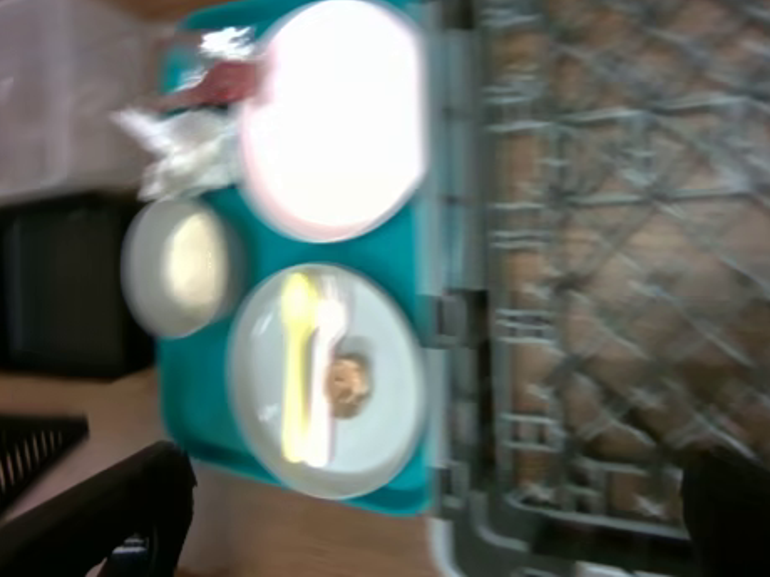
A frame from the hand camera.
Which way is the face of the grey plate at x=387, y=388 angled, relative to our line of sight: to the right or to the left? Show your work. Normal (right, down, forward): (-0.46, 0.08, -0.89)
Result: to the left
